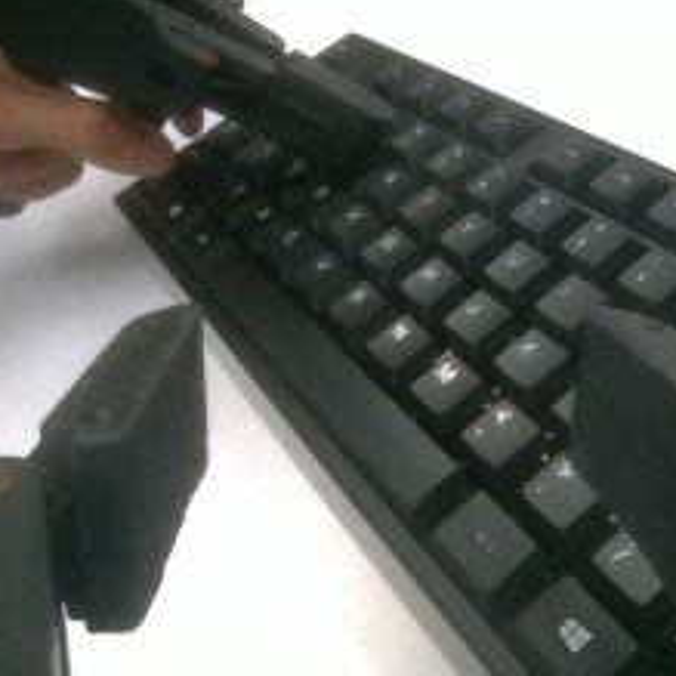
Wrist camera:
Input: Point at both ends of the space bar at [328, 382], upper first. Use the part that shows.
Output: [217, 262] and [443, 508]
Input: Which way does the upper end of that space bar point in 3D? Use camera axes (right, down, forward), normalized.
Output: x=-0.55, y=-0.54, z=0.64
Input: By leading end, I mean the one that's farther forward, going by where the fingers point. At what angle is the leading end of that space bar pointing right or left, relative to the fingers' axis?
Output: Left by 34°
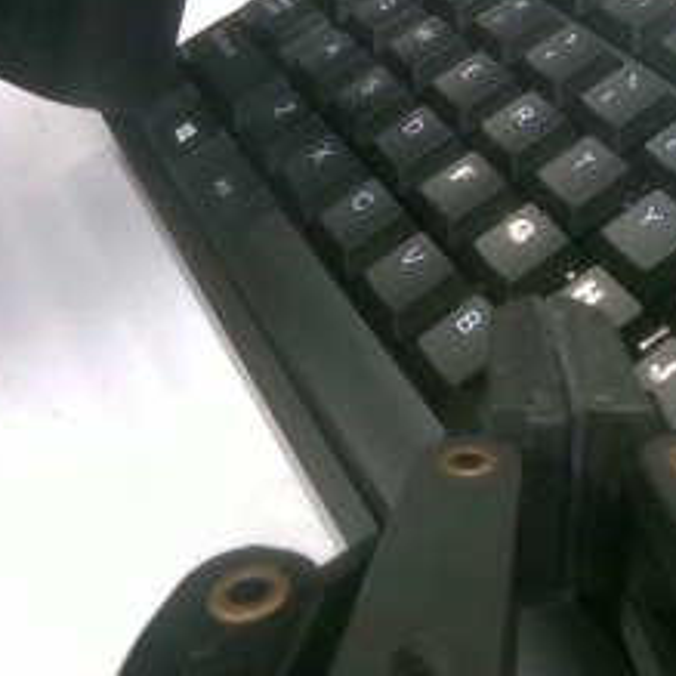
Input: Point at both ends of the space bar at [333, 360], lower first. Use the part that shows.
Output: [422, 492] and [243, 223]
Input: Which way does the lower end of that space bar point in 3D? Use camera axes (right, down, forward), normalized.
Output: x=0.46, y=0.67, z=-0.58
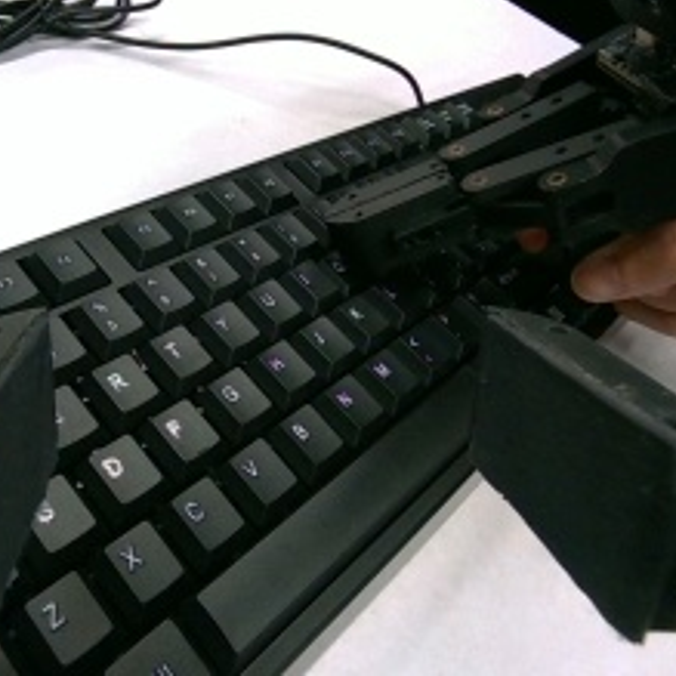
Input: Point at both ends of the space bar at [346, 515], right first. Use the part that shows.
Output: [483, 384] and [203, 649]
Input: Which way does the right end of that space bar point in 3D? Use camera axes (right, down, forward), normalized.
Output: x=0.59, y=-0.40, z=0.70
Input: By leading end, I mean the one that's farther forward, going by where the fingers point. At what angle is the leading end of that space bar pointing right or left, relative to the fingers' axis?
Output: Right by 46°
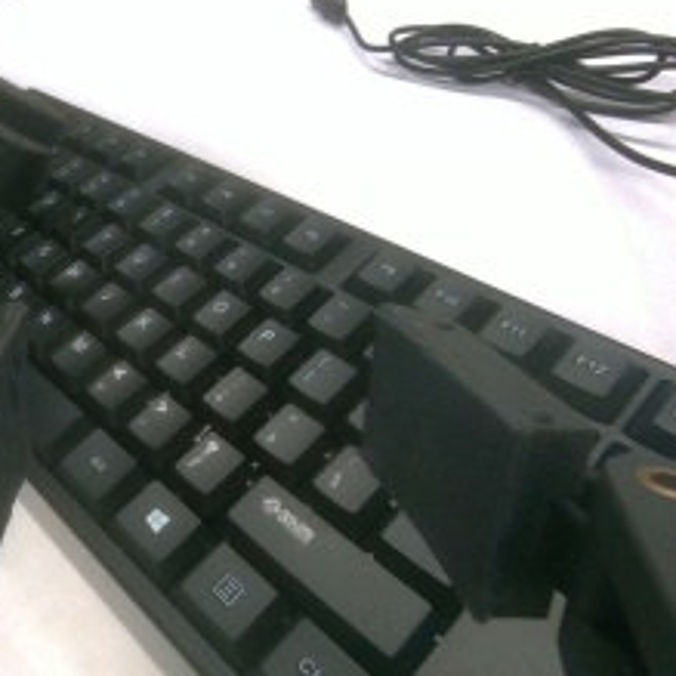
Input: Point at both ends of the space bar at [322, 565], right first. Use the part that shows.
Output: [413, 640] and [241, 498]
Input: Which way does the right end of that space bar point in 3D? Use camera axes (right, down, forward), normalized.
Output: x=0.79, y=0.46, z=-0.40
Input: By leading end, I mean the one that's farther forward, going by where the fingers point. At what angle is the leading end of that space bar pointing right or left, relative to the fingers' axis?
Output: Left by 41°
